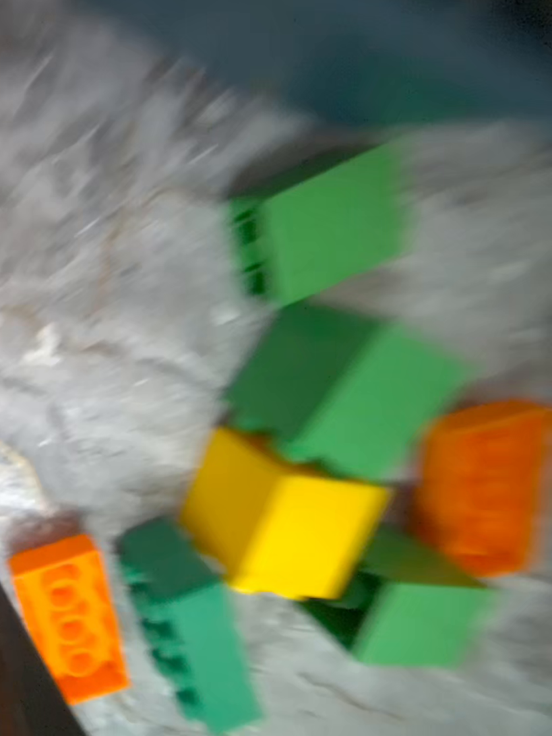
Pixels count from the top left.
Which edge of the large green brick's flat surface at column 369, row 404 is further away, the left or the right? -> the right edge
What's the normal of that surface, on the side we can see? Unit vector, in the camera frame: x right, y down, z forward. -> [0.64, 0.32, -0.70]
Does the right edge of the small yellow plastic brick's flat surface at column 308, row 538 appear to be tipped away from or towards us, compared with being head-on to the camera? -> away from us
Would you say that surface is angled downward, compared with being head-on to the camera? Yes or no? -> yes
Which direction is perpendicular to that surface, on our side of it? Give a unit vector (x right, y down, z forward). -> [0.63, 0.31, -0.71]
